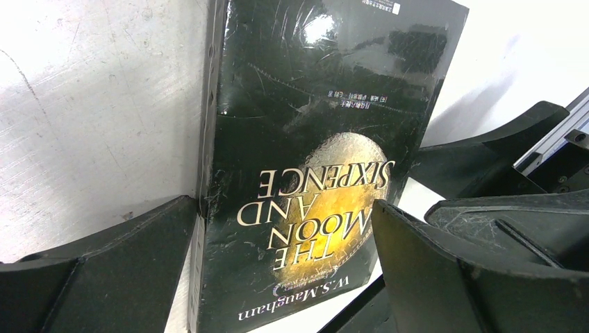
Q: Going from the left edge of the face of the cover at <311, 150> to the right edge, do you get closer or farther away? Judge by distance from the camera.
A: Farther away.
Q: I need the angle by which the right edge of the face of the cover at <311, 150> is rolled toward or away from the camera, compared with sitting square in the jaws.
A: Away from the camera by 32°.
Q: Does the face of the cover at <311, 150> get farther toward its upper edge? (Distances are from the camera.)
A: No.
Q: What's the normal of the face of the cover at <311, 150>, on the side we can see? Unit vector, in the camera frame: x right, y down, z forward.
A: x=0.52, y=0.40, z=-0.75
